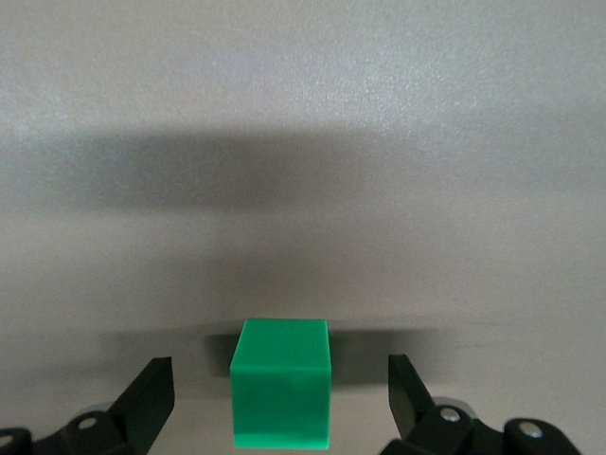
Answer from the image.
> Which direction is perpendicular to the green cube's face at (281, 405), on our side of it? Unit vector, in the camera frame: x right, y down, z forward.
[-0.03, 0.19, -0.98]
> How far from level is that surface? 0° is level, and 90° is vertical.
4 deg
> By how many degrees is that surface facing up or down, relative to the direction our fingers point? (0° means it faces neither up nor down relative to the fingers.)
down by 4 deg
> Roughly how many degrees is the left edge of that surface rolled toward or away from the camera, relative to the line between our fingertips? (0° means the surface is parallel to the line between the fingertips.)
away by 2 deg
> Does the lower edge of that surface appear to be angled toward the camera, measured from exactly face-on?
no
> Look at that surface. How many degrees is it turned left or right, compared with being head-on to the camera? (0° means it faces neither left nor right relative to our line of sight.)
left by 6 deg
